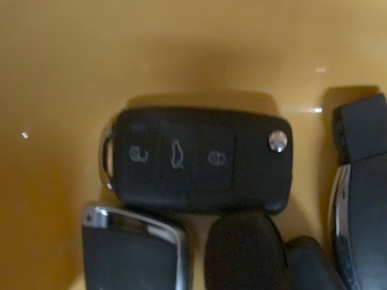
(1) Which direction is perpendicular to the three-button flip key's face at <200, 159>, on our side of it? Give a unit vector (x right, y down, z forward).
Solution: [-0.11, -0.18, -0.98]
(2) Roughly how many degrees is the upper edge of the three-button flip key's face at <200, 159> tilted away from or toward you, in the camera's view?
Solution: away by 8 deg
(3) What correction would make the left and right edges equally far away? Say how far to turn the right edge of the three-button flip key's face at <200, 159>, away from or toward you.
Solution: turn it away from me by 5 deg
